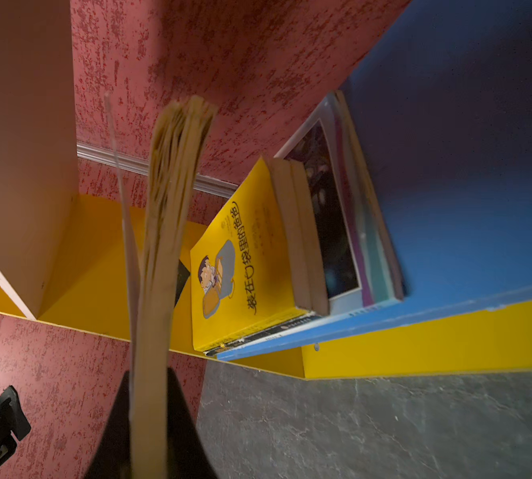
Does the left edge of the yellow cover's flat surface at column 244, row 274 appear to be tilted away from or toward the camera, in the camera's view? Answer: away from the camera
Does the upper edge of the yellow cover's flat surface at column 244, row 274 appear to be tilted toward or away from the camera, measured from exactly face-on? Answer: away from the camera
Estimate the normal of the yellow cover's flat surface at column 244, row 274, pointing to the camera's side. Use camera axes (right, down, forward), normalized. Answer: x=-0.84, y=-0.15, z=-0.52
